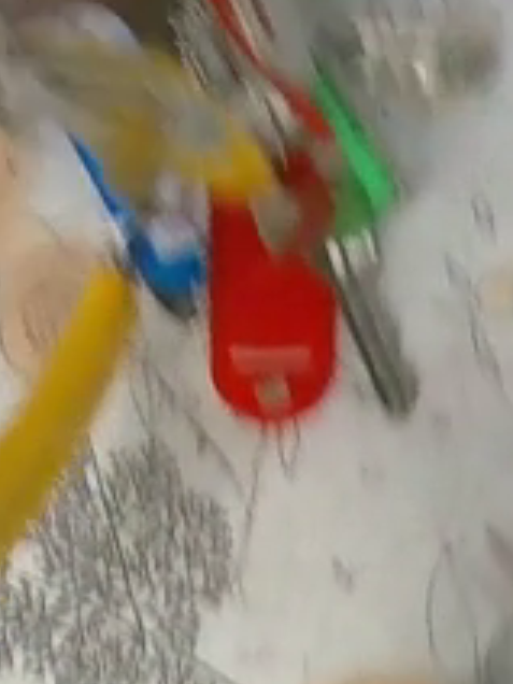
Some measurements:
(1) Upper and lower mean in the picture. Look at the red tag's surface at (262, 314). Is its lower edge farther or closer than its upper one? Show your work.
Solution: Normal (right, down, forward): (-0.12, -0.22, -0.97)
Result: Closer.
